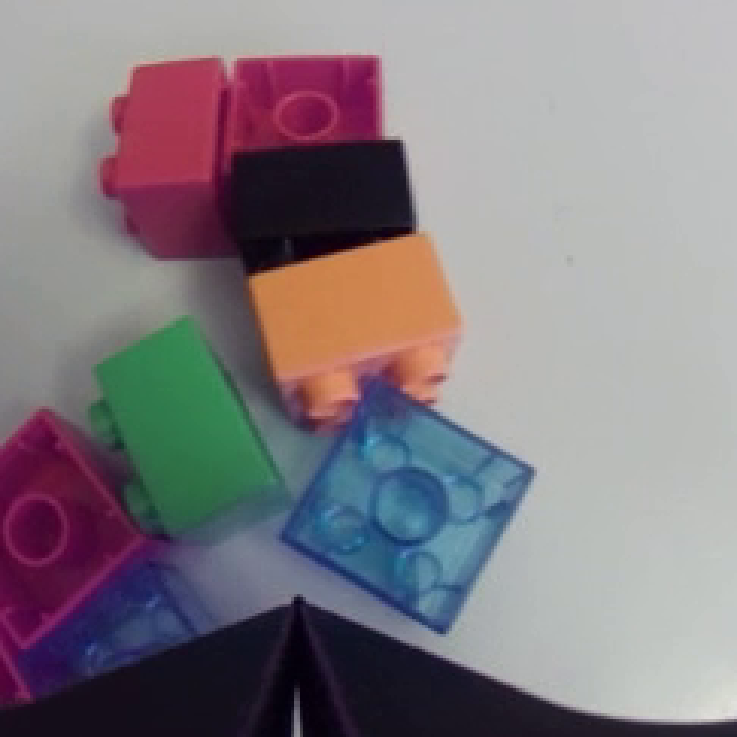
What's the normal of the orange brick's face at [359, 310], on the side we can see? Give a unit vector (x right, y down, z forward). x=0.02, y=-0.30, z=-0.96
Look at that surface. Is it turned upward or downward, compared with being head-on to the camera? up
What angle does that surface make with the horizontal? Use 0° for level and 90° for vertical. 0°
